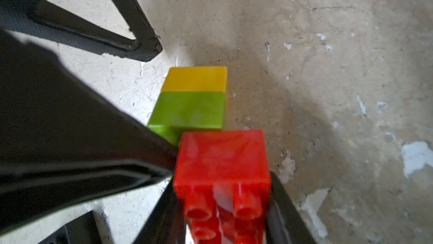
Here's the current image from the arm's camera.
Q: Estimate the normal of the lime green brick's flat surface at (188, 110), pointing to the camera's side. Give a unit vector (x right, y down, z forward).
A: [-0.03, -0.59, -0.81]
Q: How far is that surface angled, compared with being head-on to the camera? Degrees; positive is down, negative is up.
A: -39
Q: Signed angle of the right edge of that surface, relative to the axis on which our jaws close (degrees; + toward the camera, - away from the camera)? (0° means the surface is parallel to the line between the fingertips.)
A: 1
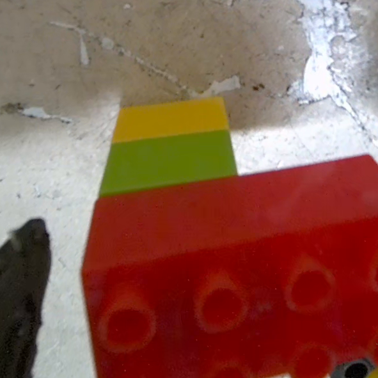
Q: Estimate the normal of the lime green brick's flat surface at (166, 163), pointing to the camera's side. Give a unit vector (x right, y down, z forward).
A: [-0.09, -0.81, -0.57]
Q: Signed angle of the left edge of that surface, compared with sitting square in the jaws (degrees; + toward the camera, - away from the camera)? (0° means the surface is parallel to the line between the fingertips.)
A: -2
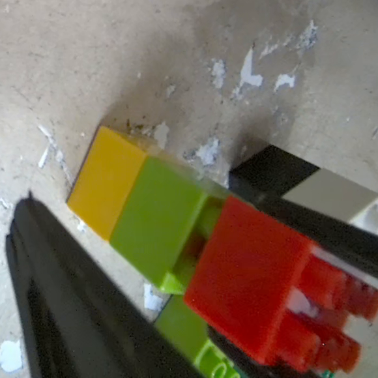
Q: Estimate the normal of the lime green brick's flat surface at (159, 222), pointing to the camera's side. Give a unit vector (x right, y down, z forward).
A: [-0.48, -0.10, -0.87]
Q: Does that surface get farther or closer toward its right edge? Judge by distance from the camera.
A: Closer
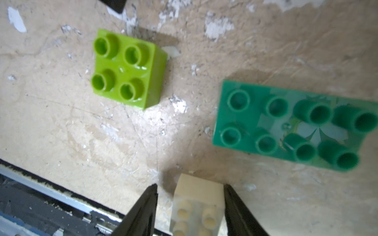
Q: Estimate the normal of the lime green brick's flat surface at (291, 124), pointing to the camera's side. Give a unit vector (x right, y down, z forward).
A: [-0.16, 0.21, -0.97]
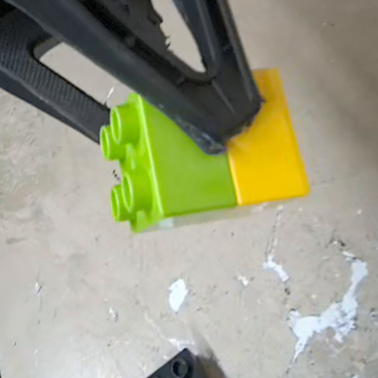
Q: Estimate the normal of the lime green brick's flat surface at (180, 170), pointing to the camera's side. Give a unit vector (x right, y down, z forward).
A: [0.25, -0.20, -0.95]
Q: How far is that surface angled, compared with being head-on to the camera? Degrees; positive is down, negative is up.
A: -14
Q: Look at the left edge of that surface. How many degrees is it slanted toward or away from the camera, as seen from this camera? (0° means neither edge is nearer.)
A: Toward by 14 degrees
